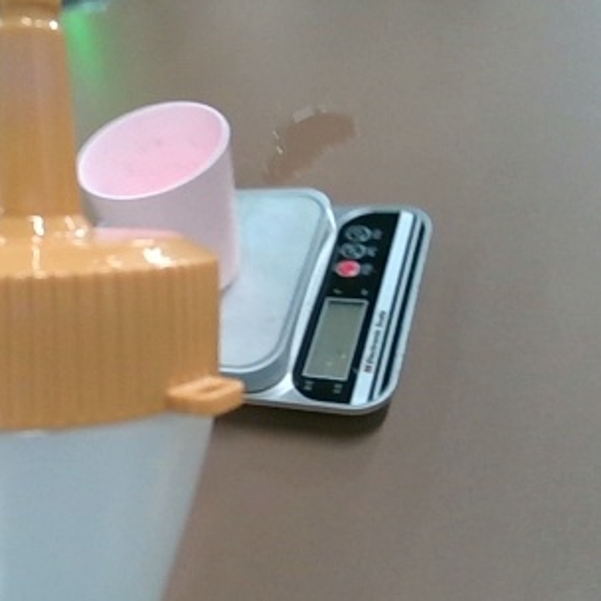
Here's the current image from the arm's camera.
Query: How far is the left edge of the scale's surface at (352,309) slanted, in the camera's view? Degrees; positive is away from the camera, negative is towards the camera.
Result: 5
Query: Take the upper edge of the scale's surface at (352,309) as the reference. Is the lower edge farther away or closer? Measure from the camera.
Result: closer
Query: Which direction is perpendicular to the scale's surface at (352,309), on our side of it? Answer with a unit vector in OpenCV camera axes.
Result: x=-0.11, y=-0.70, z=-0.71
